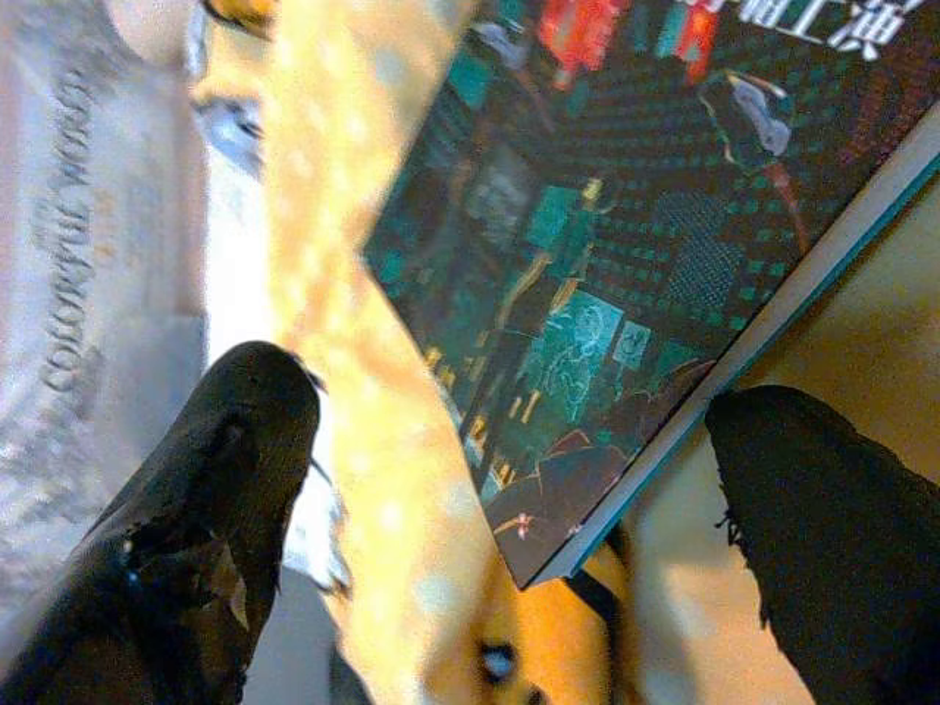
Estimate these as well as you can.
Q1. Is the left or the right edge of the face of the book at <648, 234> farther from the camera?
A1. the left edge

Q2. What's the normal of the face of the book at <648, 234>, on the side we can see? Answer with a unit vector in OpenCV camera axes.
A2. x=-0.84, y=-0.06, z=-0.54

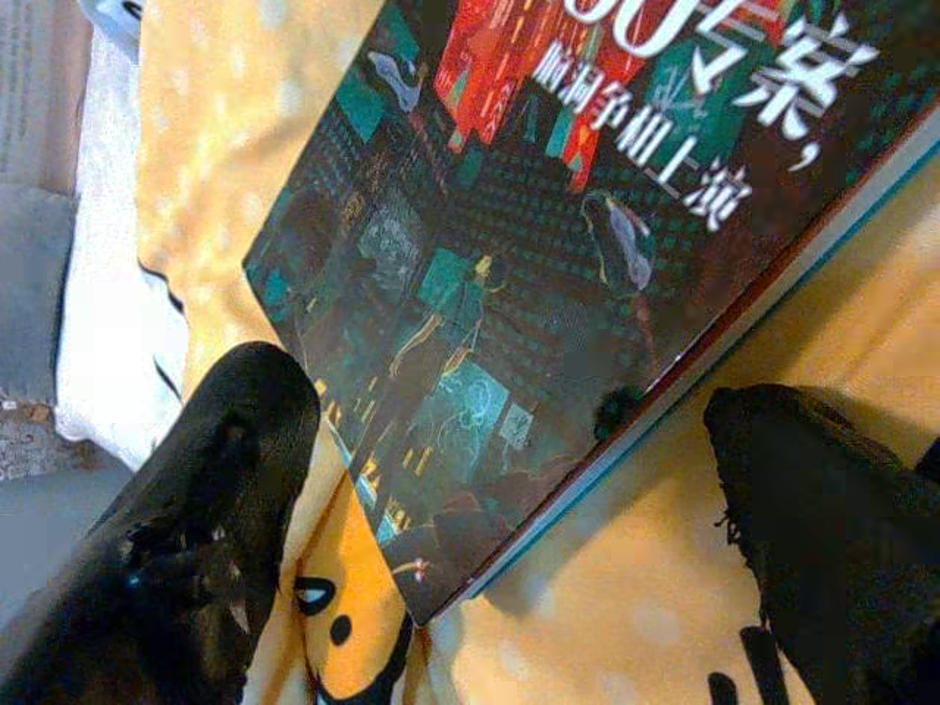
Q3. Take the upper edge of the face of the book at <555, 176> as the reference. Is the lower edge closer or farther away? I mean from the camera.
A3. closer

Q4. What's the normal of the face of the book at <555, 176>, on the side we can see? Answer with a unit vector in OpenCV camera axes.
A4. x=-0.77, y=-0.08, z=-0.64

